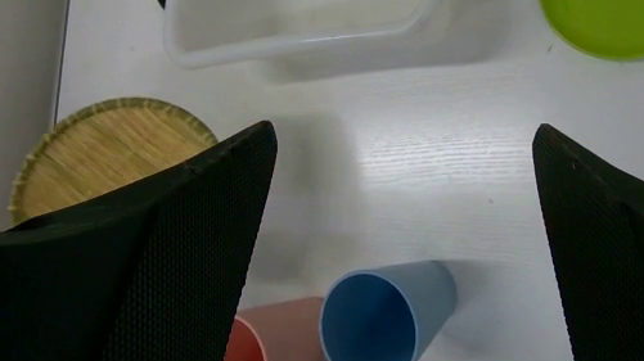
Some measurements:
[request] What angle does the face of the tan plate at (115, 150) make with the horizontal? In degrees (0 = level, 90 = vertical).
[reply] 31 deg.
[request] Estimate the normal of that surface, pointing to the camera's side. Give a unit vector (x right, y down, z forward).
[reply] [-0.06, 0.09, -0.99]
